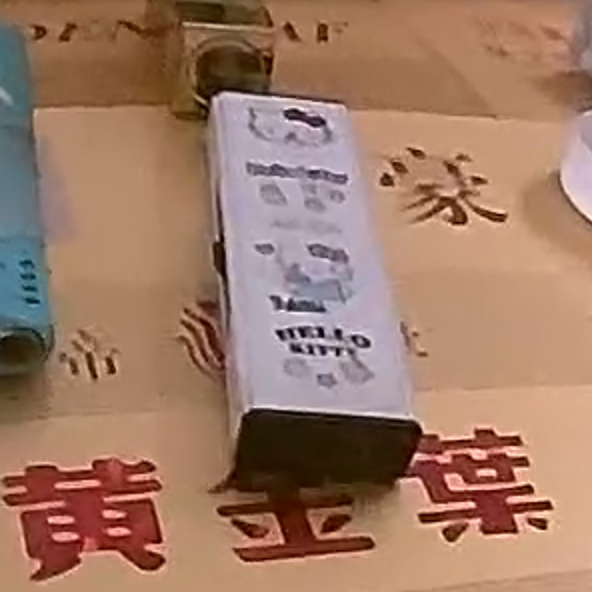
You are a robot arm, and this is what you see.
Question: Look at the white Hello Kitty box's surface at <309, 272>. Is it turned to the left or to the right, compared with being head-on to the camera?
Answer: right

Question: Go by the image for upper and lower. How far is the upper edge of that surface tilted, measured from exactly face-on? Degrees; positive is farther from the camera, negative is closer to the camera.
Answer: 50

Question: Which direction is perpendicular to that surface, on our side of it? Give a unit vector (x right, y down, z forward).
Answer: (0.20, -0.73, -0.65)

